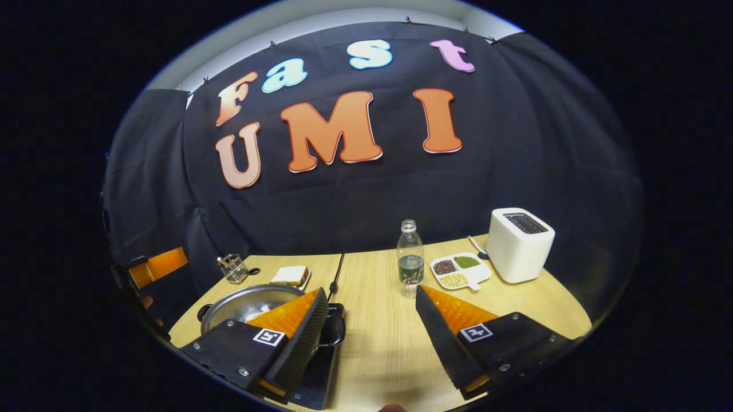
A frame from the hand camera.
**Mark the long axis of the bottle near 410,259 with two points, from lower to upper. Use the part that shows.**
410,298 and 408,219

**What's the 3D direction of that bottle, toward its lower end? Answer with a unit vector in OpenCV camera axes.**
[0.11, 0.99, 0.13]

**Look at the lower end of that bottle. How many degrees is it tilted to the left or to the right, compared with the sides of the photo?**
2 degrees right

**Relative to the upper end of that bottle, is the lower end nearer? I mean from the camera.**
no

